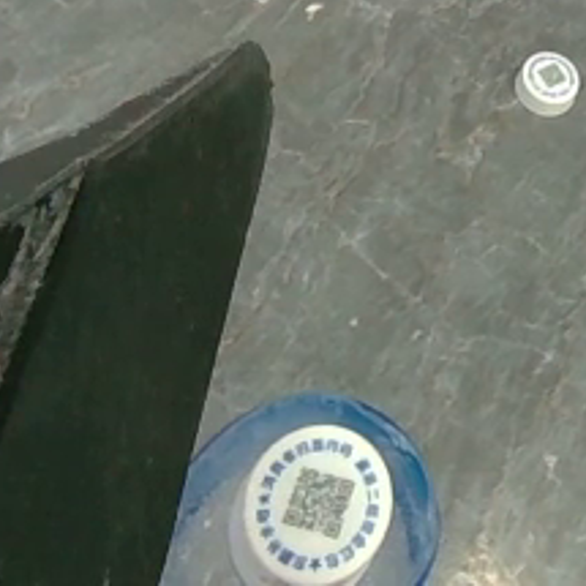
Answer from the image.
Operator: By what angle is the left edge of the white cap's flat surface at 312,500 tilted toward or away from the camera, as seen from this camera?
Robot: 6° toward the camera
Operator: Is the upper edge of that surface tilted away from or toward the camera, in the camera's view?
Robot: away from the camera
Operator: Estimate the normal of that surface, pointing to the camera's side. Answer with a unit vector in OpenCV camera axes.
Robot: (0.09, -0.35, -0.93)
